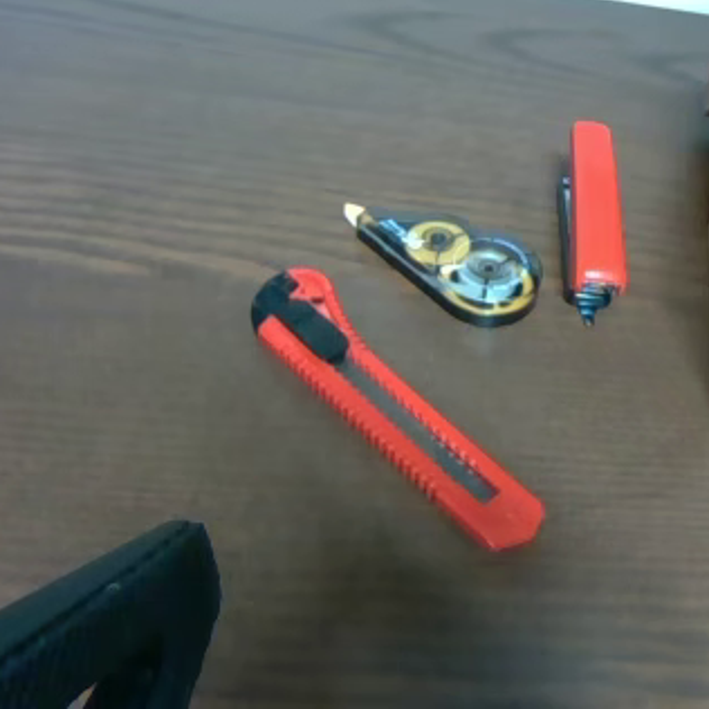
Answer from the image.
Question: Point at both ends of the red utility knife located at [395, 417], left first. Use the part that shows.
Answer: [258, 290] and [528, 542]

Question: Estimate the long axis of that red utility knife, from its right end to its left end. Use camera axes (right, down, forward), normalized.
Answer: x=-0.64, y=-0.60, z=0.49

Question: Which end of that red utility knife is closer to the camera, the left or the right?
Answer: The right end.

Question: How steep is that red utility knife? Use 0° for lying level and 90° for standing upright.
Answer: 1°.

